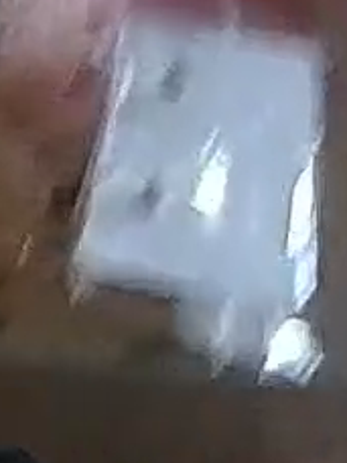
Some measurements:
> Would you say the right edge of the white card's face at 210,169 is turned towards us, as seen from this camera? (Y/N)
N
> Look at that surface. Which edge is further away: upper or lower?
Upper
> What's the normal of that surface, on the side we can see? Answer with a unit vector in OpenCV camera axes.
(0.16, -0.60, -0.79)
